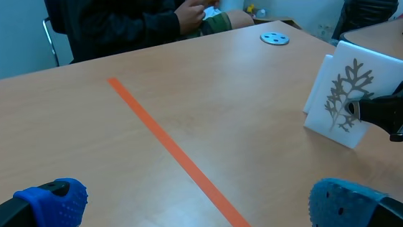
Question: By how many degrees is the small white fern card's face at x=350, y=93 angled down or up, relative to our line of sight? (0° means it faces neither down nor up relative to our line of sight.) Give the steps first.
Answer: Normal (right, down, forward): x=-0.67, y=0.35, z=-0.66
Result: 18° down

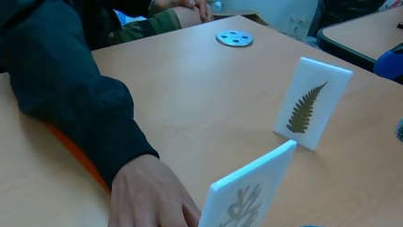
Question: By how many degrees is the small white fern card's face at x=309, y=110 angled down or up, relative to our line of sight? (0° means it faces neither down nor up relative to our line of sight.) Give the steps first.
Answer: Normal (right, down, forward): x=-0.74, y=0.28, z=-0.61
Result: 18° down

